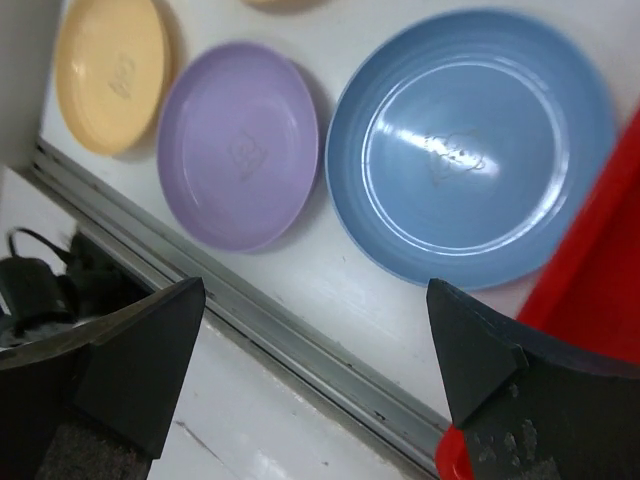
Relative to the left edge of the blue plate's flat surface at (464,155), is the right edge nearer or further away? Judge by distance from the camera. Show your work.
Normal (right, down, forward): (-0.48, 0.09, -0.87)
Result: Nearer
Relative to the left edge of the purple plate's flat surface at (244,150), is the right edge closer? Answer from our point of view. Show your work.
Normal (right, down, forward): (-0.48, 0.10, -0.87)
Result: Yes
